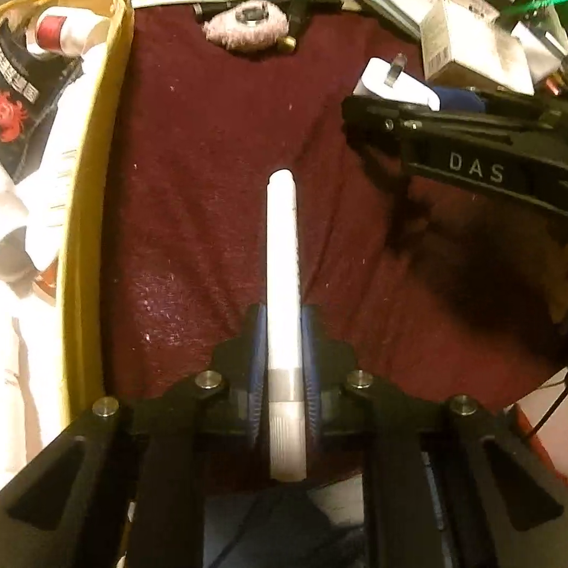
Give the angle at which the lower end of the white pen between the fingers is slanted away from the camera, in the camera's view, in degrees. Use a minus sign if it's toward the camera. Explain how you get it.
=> Ends: lower (289, 481); upper (279, 168)
Axis, upper to lower (right, down, forward): [0.03, 0.90, -0.43]
Result: -23
